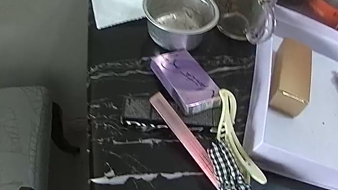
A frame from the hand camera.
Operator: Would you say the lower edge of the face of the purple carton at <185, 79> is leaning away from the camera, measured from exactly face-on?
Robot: No
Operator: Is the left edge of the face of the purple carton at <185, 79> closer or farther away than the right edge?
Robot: Closer
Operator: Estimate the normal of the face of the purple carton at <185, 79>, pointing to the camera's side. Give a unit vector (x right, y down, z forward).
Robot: [0.10, -0.70, -0.71]
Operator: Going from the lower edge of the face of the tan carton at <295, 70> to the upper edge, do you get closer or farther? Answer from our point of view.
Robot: Farther
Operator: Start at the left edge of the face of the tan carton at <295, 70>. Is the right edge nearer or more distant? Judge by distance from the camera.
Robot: More distant
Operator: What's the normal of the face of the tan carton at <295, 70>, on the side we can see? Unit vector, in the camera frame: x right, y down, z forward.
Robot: [0.11, -0.53, -0.84]
